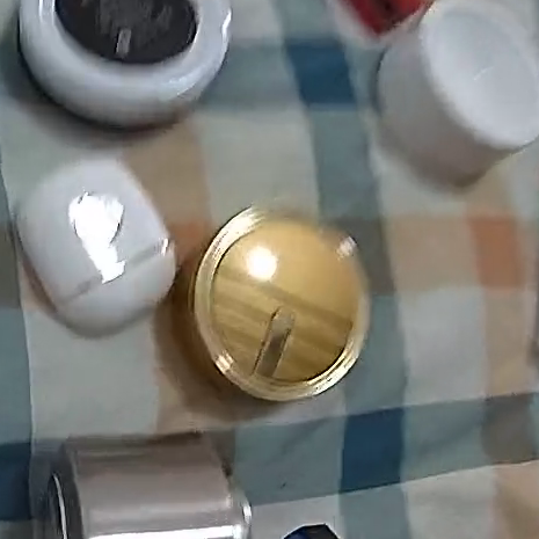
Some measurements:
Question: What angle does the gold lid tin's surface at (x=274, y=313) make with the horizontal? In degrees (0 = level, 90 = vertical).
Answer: 5 deg.

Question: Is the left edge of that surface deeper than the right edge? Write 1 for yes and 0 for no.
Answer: 0

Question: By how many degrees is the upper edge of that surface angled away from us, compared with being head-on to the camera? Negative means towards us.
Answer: 6

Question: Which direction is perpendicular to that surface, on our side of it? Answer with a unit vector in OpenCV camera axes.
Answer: x=0.33, y=-0.16, z=-0.93

